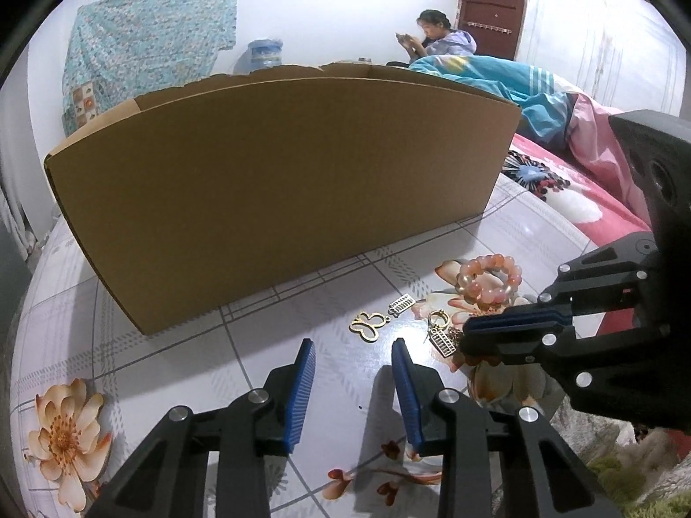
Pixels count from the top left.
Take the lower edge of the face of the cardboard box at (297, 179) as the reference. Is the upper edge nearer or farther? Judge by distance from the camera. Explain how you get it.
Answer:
Normal (right, down, forward): [0.49, 0.64, -0.58]
Result: Nearer.
